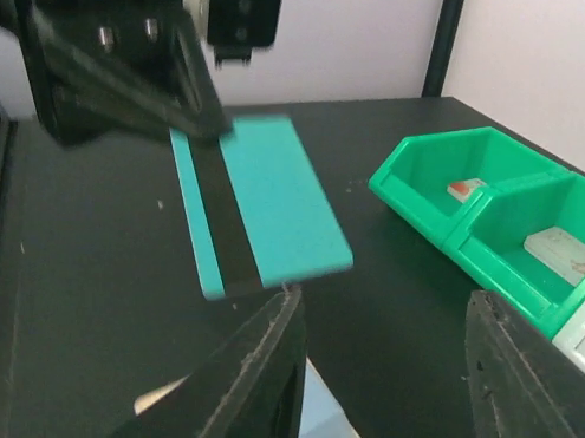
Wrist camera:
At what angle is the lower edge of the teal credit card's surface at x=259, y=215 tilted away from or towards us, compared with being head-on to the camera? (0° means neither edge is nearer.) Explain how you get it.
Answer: Normal (right, down, forward): (0.09, -0.62, -0.78)
Result: 39 degrees towards us
